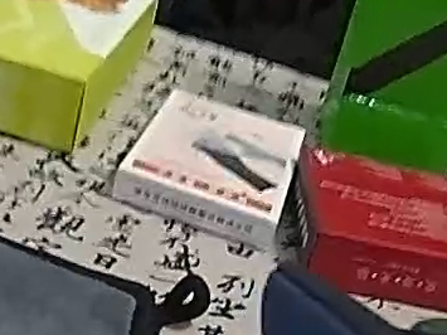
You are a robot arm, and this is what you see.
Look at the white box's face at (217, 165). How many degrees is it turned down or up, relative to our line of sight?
up by 61°
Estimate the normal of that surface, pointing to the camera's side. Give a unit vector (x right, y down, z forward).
(0.26, -0.85, -0.46)
